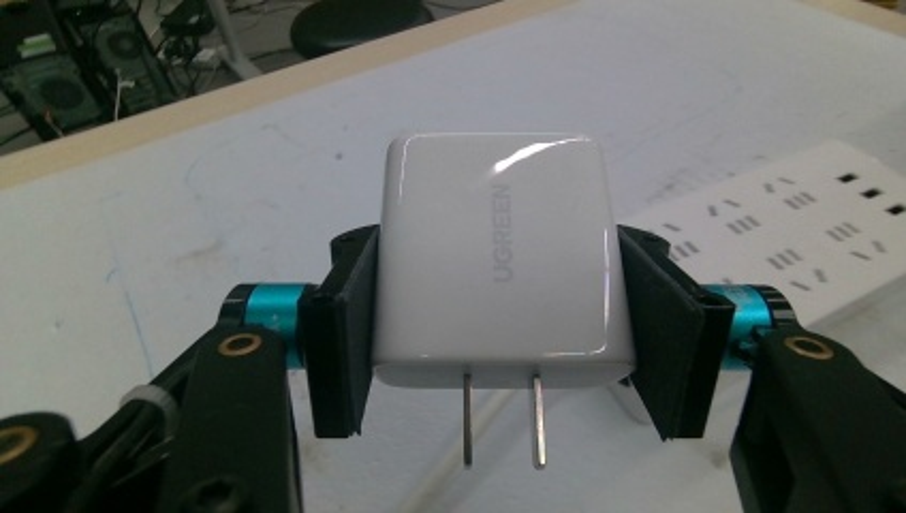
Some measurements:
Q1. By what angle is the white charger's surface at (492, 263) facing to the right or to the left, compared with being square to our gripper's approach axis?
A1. to the left by 2°

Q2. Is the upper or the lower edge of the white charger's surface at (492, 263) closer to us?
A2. the lower edge

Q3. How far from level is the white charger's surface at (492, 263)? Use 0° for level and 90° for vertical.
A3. 15°

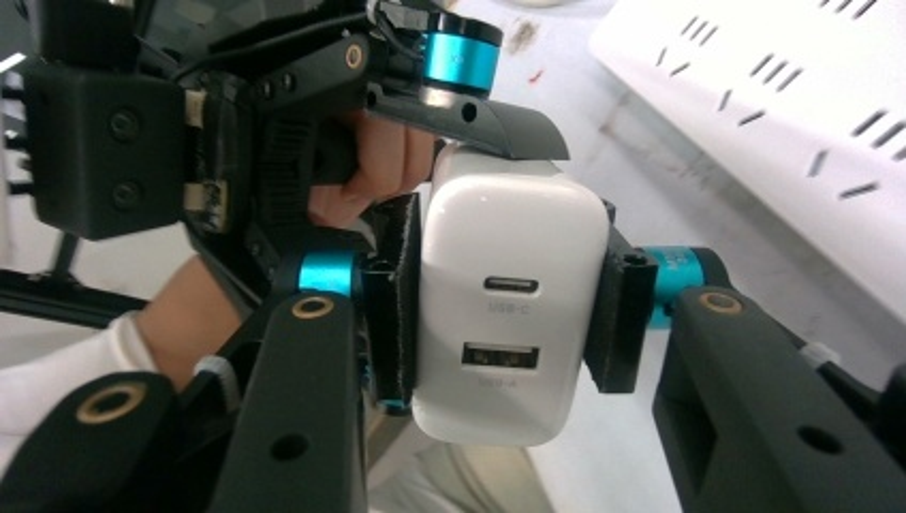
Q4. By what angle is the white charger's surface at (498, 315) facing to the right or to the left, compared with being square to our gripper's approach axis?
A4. to the left by 1°

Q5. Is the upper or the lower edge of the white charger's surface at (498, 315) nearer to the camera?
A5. the upper edge

